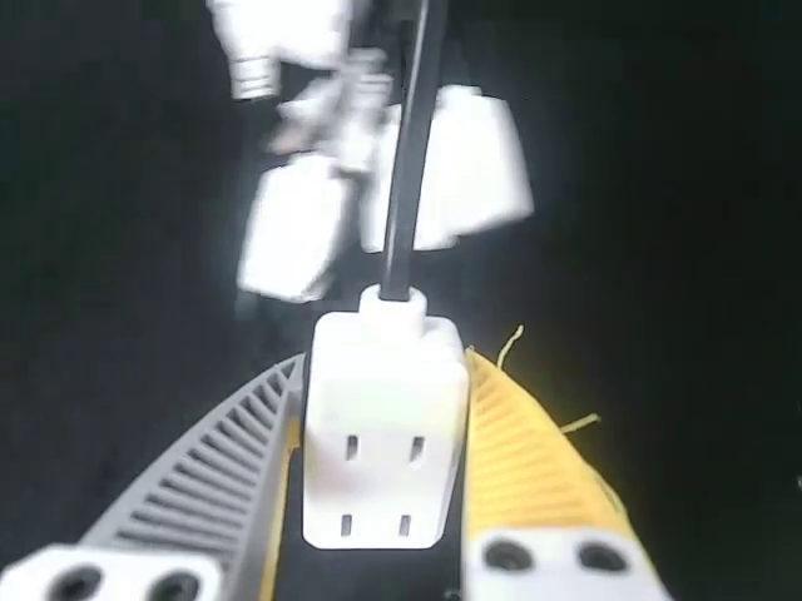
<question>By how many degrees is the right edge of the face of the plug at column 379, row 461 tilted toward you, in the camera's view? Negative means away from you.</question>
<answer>0</answer>
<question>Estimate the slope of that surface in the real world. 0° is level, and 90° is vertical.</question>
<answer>21 degrees</answer>
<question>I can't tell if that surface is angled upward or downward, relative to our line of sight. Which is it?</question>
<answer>downward</answer>
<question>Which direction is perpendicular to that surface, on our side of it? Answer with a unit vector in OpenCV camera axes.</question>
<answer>[0.04, 0.46, -0.89]</answer>
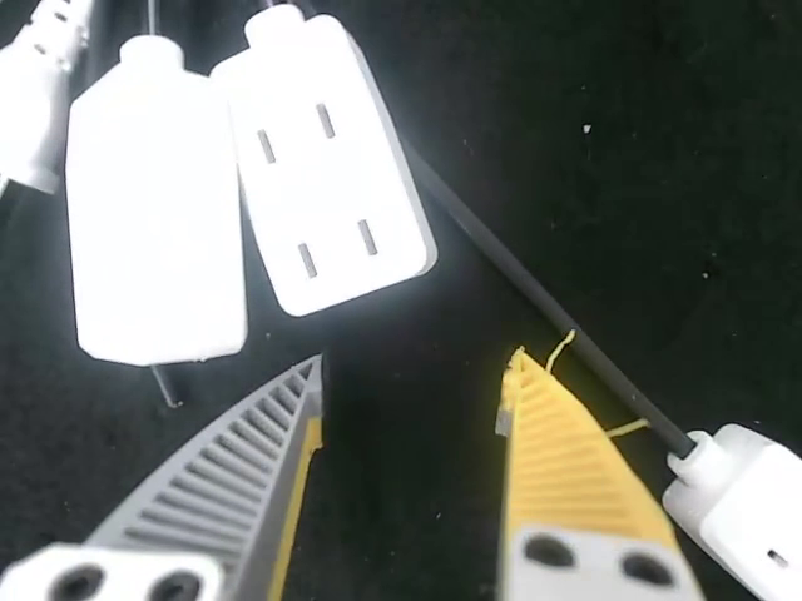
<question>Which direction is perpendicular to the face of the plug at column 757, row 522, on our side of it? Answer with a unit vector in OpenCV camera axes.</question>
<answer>[-0.06, -0.05, -1.00]</answer>
